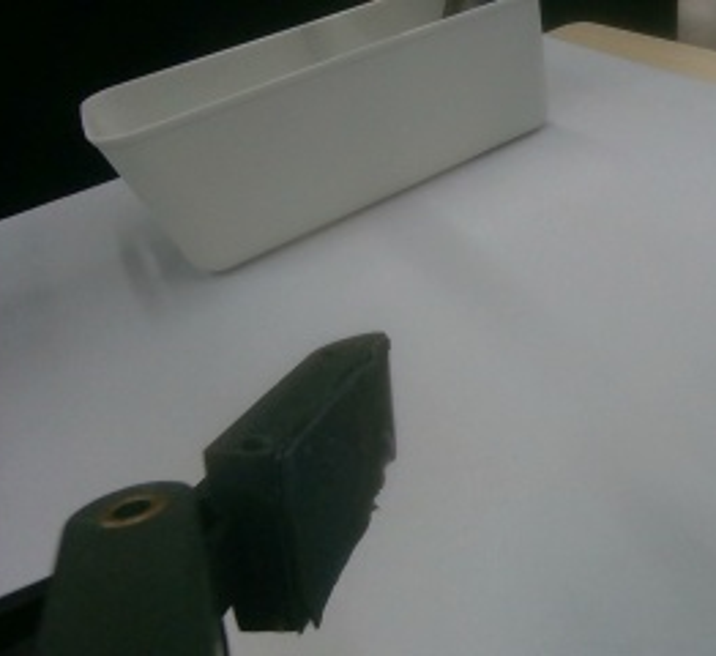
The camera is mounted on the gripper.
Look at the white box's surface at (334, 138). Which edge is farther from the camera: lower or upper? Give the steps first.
Normal (right, down, forward): (0.36, 0.52, -0.77)
Result: The lower edge.
